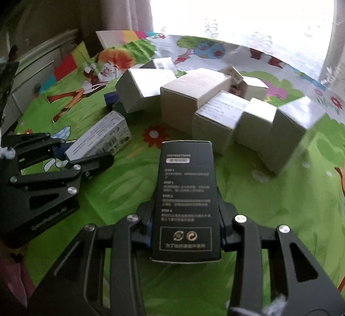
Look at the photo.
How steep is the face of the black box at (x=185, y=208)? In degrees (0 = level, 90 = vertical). 3°
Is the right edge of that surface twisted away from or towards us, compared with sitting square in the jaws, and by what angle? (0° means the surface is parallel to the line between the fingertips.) towards by 1°
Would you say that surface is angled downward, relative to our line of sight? nope
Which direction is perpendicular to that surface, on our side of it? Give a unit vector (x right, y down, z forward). [-0.09, -0.57, -0.81]
